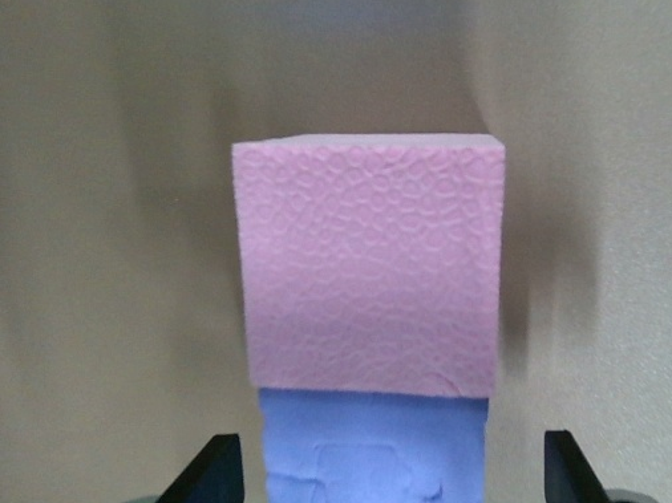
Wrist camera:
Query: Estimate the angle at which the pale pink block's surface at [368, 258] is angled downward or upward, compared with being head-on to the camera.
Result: 12° downward
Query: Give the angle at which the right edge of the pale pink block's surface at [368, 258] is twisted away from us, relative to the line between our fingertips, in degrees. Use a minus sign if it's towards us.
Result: -6
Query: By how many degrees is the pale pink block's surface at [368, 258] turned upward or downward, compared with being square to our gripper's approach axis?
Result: 5° downward
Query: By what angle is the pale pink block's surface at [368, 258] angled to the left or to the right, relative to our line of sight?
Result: 12° to the left
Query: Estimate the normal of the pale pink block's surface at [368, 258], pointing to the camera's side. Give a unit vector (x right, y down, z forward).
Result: [-0.27, 0.20, -0.94]
